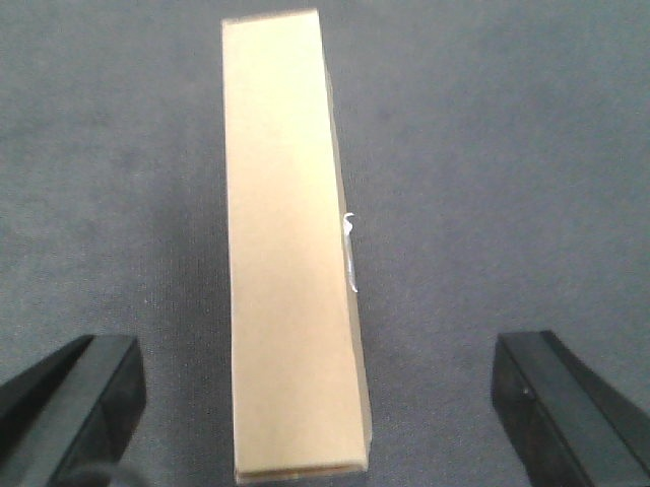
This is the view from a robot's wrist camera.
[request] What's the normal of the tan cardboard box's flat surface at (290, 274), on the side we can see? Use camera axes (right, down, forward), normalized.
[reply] x=-0.08, y=-0.29, z=-0.95
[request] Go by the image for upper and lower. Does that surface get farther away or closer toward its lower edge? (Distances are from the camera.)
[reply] Closer
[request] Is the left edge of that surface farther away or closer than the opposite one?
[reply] Farther away
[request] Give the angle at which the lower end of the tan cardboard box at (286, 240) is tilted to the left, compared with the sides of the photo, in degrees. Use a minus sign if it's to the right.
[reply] -4
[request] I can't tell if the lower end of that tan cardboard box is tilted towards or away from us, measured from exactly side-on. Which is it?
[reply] Towards us
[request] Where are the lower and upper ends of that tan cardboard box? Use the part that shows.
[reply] (302, 476) and (270, 12)
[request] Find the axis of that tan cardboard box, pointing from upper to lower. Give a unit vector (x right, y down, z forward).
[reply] x=0.09, y=0.95, z=-0.30
